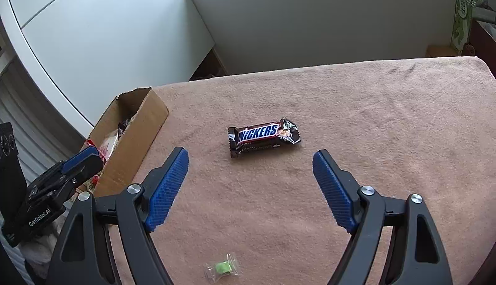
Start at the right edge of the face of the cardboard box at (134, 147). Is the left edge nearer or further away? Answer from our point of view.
nearer
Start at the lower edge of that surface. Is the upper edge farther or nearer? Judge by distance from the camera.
nearer
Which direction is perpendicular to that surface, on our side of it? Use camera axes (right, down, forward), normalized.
x=0.94, y=0.09, z=-0.33
